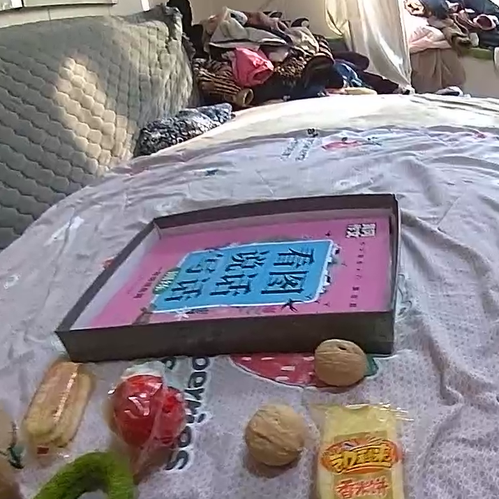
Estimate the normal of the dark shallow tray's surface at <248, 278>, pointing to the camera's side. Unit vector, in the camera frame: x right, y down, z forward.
(-0.23, -0.87, -0.43)
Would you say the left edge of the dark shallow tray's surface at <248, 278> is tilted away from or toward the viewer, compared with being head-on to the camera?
Away from the viewer
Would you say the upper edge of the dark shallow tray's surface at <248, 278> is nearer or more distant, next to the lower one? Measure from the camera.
More distant
